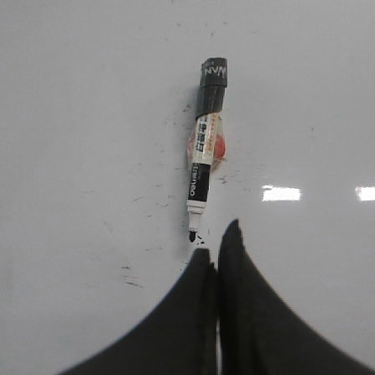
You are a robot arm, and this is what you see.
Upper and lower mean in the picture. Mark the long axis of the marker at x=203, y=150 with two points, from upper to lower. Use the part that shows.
x=216, y=57 and x=190, y=241
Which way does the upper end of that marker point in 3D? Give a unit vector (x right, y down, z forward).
x=0.14, y=-0.99, z=-0.02
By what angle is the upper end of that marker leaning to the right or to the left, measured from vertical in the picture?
8 degrees right
